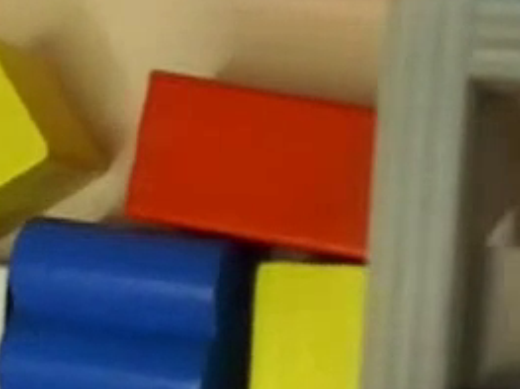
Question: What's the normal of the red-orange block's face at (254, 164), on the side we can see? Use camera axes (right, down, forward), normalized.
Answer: [-0.21, -0.20, -0.96]

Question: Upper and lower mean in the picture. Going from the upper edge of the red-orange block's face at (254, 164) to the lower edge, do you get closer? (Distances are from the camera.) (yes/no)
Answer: Yes

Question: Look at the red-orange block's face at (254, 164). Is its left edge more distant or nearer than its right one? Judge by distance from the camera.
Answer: More distant

